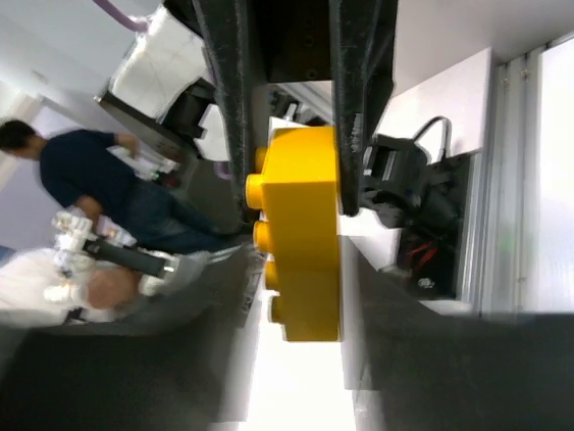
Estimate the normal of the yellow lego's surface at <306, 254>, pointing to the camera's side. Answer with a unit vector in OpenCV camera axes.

(-0.10, 0.59, -0.80)

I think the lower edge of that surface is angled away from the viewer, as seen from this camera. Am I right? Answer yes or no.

yes

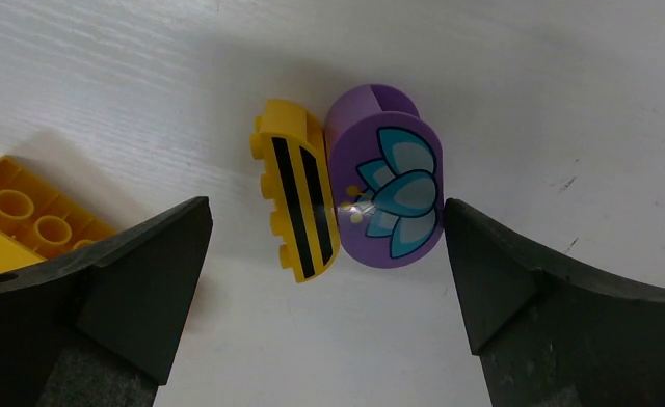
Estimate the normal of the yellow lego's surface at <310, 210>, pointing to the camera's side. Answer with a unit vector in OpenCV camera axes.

(0.03, 0.52, -0.85)

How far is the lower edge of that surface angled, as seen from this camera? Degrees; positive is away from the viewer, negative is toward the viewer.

32

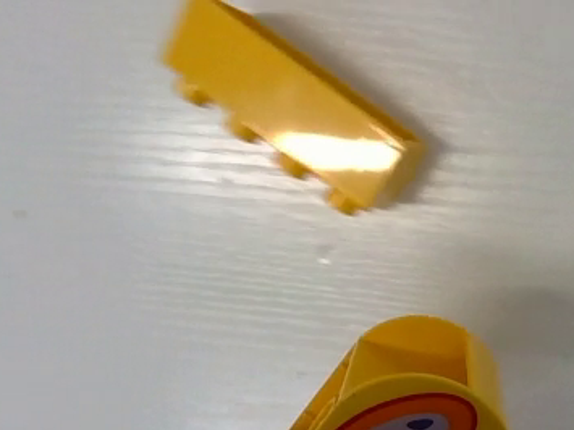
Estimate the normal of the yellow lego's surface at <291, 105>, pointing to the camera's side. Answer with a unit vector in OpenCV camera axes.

(-0.39, 0.07, -0.92)

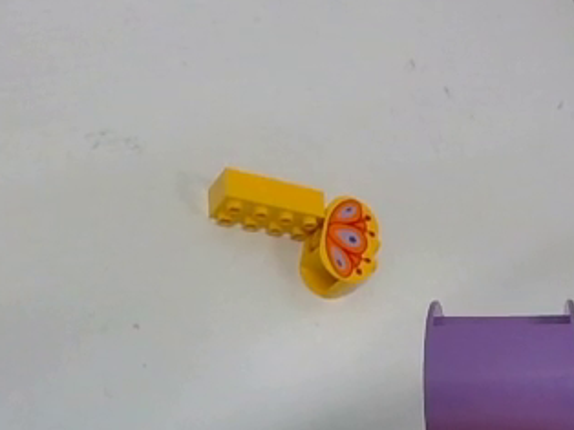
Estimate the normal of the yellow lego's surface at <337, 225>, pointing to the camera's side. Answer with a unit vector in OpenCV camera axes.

(0.40, -0.44, -0.80)

